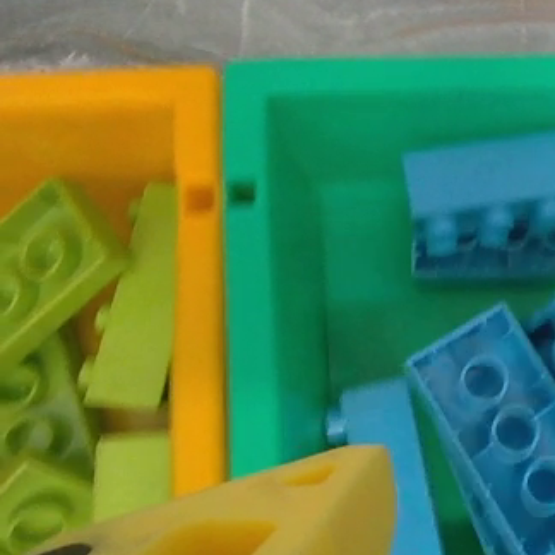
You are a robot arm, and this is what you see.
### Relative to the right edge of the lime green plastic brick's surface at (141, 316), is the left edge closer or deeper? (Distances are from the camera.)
deeper

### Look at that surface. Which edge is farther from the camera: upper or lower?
the upper edge

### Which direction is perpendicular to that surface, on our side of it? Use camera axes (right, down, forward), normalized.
x=-0.25, y=-0.19, z=-0.95

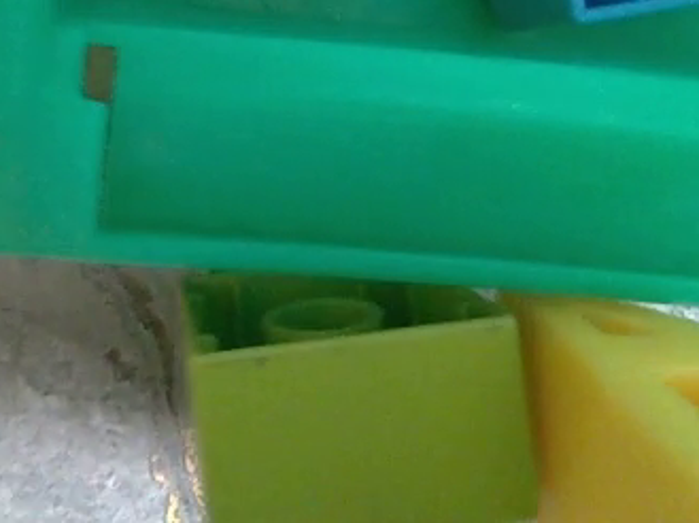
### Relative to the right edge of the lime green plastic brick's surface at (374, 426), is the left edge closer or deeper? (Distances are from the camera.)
closer

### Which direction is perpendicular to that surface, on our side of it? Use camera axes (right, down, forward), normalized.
x=0.24, y=0.25, z=-0.94

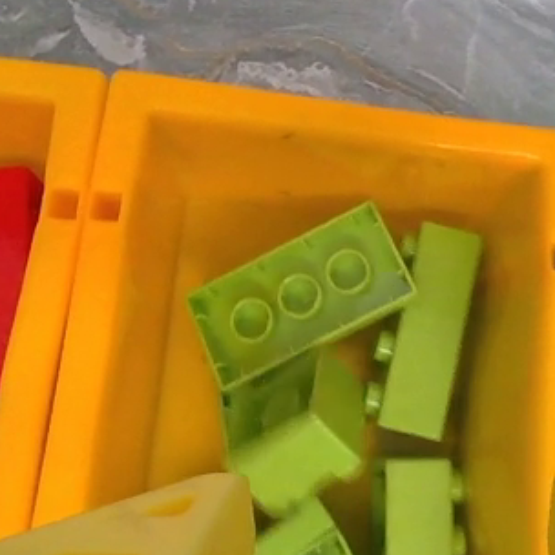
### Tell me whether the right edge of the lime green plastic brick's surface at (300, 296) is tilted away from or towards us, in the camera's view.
towards us

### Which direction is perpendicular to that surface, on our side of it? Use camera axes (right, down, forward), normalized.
x=-0.20, y=-0.06, z=-0.98

